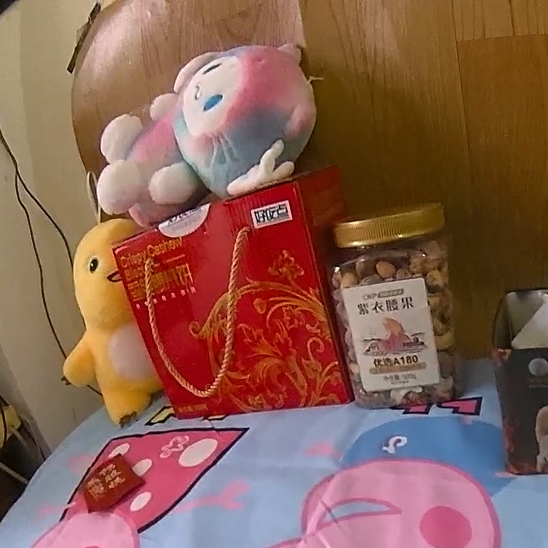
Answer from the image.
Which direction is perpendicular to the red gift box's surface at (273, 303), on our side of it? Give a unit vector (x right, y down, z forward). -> [-0.41, 0.31, -0.86]
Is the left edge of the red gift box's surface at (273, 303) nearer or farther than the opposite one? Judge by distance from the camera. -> farther
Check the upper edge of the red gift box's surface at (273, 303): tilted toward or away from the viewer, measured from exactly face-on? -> toward the viewer
